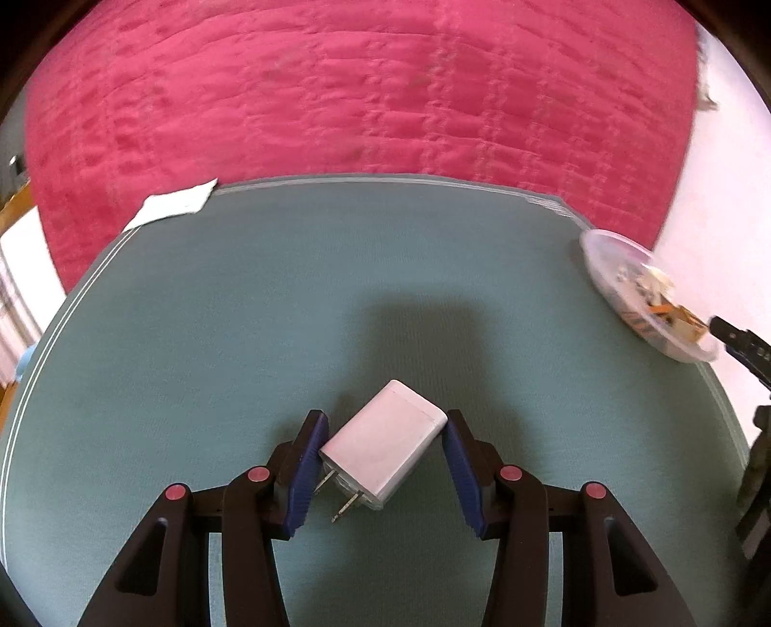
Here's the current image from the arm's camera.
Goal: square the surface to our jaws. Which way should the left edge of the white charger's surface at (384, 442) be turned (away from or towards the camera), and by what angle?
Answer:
Turn it away from the camera by 2°
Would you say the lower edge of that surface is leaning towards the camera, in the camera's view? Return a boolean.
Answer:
True
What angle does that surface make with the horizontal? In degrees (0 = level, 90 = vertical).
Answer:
3°
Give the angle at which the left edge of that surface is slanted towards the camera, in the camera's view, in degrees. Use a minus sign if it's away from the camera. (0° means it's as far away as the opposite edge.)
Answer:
2
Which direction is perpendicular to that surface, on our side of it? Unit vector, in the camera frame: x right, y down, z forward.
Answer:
[0.04, -0.70, -0.71]
